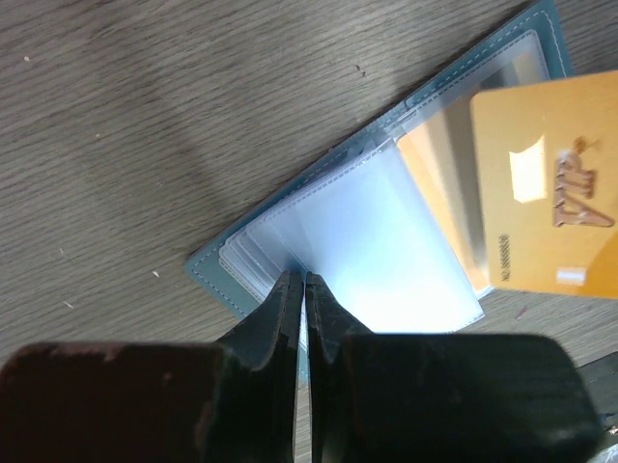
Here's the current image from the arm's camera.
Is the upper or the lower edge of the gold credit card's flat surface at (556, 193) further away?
Lower.

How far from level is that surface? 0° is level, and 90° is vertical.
50 degrees.

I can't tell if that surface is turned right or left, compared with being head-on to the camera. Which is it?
Left.

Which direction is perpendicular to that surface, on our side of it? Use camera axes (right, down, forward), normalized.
[-0.58, 0.56, -0.59]

